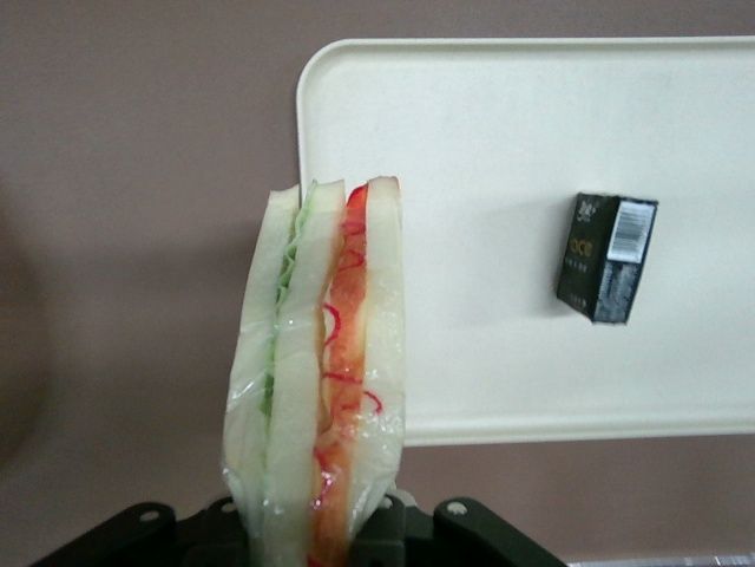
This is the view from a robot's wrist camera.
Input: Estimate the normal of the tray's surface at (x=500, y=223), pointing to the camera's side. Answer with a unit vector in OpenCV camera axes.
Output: (0.03, 0.23, -0.97)
